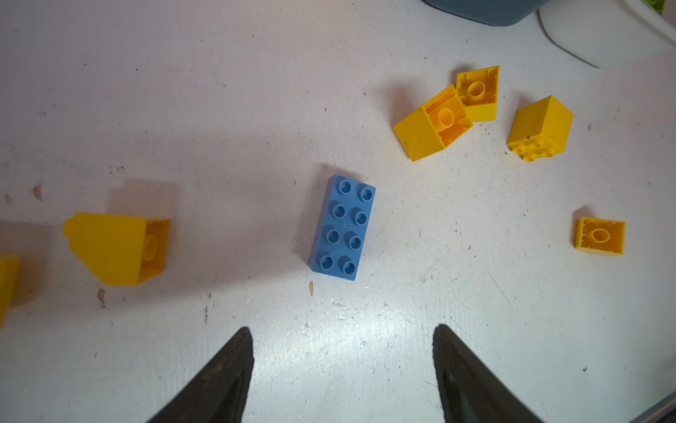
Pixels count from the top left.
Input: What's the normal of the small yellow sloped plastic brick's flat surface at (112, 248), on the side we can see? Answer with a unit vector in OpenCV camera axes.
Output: [0.29, -0.02, -0.96]
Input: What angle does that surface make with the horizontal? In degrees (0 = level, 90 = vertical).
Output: 1 deg
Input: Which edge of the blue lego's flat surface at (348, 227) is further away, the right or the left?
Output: right
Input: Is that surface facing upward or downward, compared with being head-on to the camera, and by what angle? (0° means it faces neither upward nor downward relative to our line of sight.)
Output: 0 deg
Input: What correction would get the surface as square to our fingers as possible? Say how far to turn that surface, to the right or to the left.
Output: turn it left by 16 deg
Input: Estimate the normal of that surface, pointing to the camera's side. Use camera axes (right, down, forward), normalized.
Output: [0.24, -0.06, -0.97]
